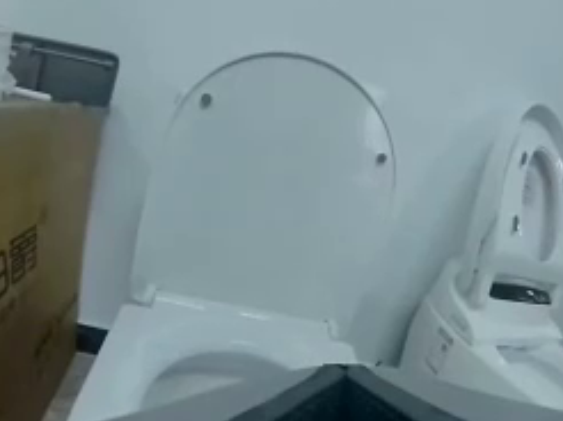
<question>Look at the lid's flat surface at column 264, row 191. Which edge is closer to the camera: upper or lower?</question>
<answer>Upper</answer>
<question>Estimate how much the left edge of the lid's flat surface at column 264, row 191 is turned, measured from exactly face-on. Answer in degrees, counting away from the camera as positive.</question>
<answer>-6</answer>
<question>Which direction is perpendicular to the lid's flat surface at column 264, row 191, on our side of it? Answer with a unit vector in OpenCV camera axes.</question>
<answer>[0.15, 0.20, -0.97]</answer>
